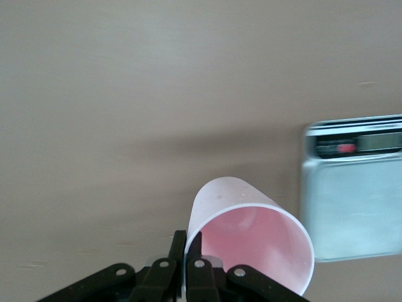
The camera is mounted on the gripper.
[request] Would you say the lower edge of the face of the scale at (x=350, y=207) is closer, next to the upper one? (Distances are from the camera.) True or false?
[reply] false
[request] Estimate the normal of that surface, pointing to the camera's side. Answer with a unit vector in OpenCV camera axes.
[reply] (0.06, 0.22, -0.97)
